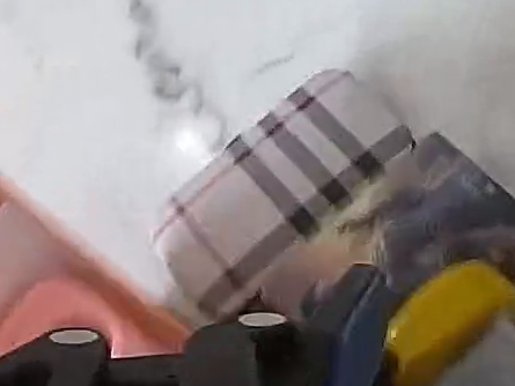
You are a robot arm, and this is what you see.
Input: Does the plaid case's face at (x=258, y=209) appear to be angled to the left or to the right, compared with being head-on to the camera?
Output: To the left.
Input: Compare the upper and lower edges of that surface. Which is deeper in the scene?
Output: The upper edge.
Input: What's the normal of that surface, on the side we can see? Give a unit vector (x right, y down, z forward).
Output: (-0.40, -0.43, -0.81)
